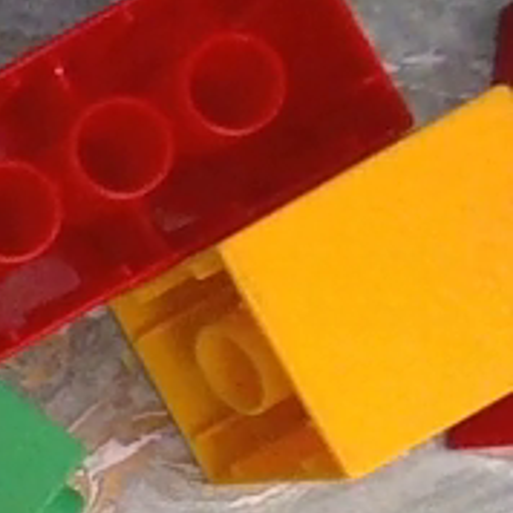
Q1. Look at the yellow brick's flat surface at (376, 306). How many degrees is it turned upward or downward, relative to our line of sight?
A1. 10° up

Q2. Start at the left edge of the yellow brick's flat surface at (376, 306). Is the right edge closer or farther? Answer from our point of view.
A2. farther

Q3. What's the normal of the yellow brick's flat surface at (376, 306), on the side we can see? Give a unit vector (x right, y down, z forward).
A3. x=0.47, y=-0.19, z=-0.86

